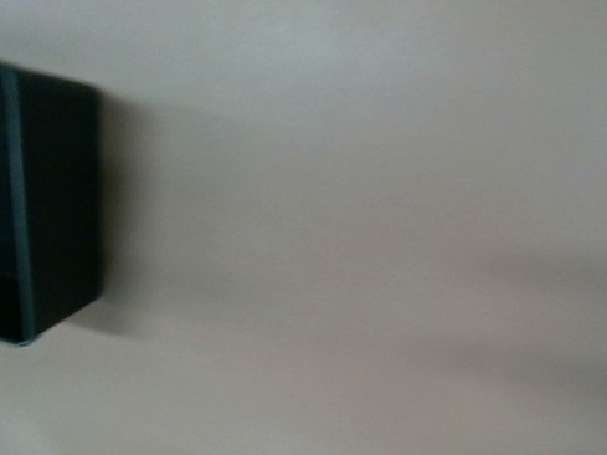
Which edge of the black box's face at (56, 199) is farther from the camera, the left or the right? Right
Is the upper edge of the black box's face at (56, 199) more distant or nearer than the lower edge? Nearer
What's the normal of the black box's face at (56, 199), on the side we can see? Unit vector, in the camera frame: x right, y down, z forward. (0.97, 0.18, -0.17)
